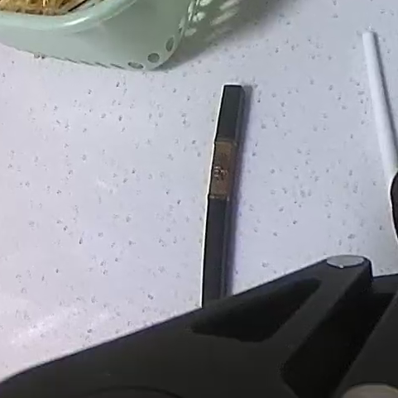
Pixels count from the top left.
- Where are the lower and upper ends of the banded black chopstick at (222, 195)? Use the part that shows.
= (215, 307) and (237, 84)
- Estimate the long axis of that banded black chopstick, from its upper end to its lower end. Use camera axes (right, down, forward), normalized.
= [-0.14, 0.95, -0.28]
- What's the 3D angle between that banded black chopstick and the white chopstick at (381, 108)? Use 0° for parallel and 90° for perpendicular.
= 11 deg
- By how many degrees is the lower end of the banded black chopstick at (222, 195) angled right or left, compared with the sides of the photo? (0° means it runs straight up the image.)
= left by 6 deg
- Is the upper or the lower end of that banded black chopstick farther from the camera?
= upper
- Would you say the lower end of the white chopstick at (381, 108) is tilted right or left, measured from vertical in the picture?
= right
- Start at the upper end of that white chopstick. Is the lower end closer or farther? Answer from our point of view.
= closer
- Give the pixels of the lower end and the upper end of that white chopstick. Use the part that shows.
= (396, 185) and (368, 30)
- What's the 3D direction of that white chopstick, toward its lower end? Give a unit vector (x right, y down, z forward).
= [0.04, 0.93, -0.36]
